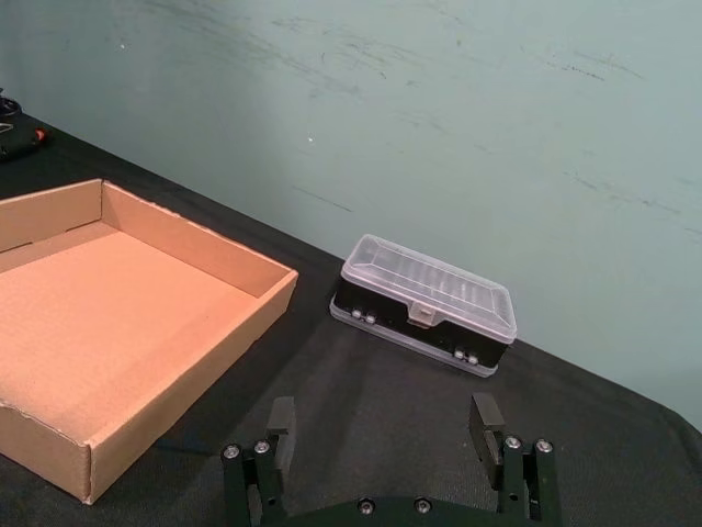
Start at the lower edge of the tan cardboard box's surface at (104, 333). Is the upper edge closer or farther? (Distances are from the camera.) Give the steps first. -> Normal (right, down, forward): [0.32, -0.84, -0.43]
Result: Farther
